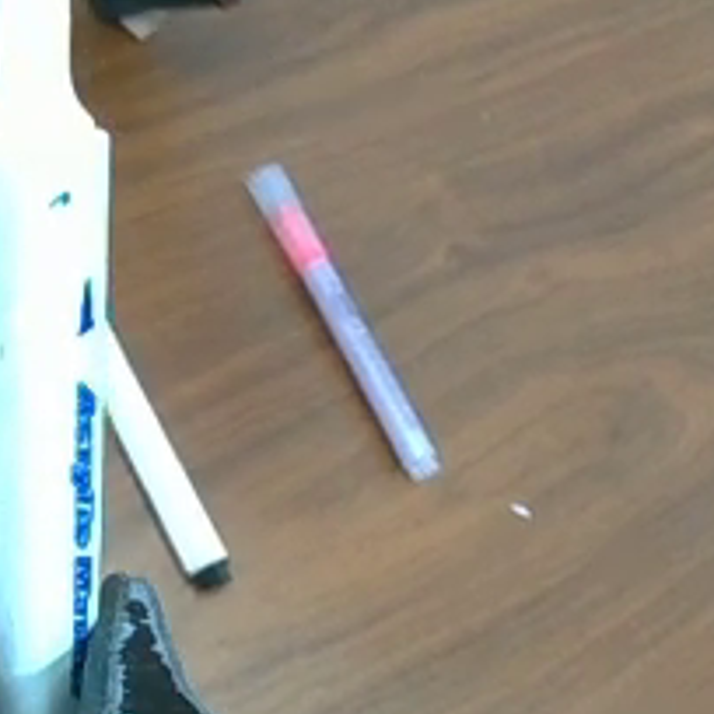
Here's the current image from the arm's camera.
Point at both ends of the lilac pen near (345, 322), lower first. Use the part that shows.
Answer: (429, 477) and (260, 169)
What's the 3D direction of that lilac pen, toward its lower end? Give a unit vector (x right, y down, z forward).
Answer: (0.46, 0.86, -0.23)
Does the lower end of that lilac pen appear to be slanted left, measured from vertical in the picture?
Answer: No
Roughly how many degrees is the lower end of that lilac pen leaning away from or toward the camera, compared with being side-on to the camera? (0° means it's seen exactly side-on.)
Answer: Toward the camera by 15°
